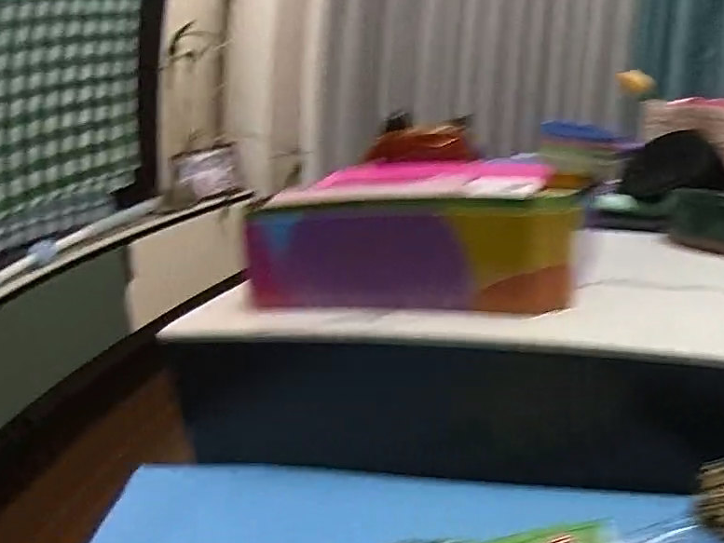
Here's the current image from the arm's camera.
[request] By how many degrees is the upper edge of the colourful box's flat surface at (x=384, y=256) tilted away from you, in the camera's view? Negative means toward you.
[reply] -13
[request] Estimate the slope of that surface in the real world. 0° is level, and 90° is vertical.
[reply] 89 degrees.
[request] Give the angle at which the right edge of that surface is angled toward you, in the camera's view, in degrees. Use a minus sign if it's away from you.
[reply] 25
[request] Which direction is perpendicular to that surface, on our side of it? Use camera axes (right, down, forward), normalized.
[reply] x=-0.45, y=0.23, z=-0.86
